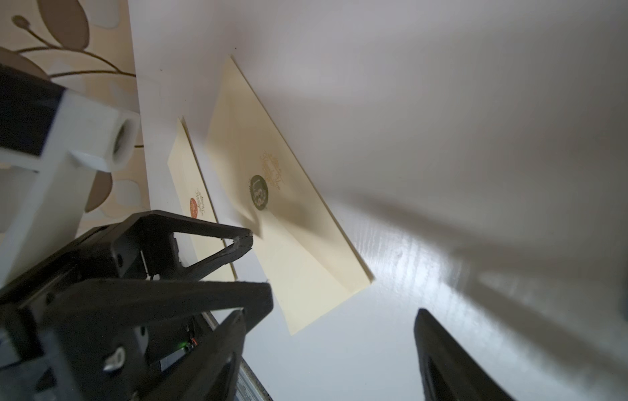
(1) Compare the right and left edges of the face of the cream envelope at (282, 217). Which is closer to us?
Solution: The right edge.
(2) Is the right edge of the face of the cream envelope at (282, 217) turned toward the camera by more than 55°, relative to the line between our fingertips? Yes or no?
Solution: No.
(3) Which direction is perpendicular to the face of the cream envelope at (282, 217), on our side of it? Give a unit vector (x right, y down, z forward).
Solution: [-0.69, 0.17, -0.71]
